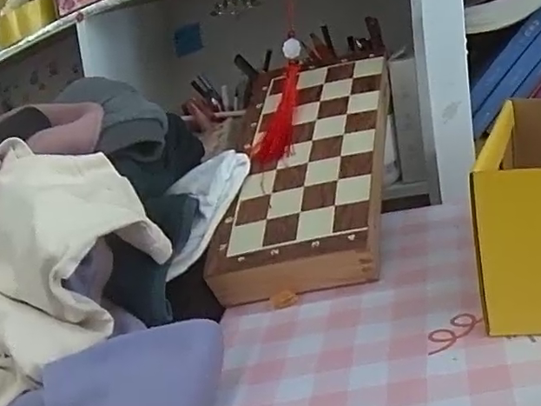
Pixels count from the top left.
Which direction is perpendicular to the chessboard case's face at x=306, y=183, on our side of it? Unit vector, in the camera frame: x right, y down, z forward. x=-0.33, y=-0.68, z=-0.65
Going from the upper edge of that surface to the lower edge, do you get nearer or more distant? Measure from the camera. nearer
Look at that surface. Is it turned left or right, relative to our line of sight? left
